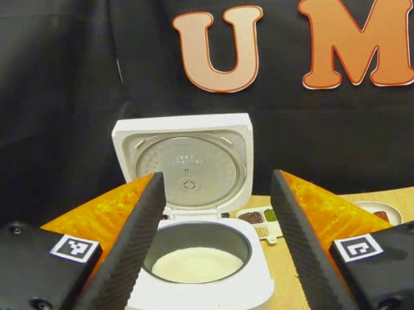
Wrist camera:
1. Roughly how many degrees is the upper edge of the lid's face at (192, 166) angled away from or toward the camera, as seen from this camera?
40° toward.
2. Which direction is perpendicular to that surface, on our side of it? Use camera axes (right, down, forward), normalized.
(-0.05, 0.60, -0.80)
